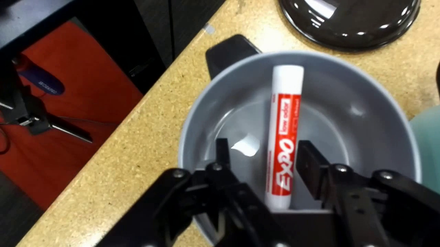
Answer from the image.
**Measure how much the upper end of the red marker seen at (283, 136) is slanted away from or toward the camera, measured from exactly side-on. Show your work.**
Ends: upper (289, 65); lower (276, 209)
Axis, lower to upper (right, down, forward): [0.07, -0.99, -0.07]
Result: Toward by 7°

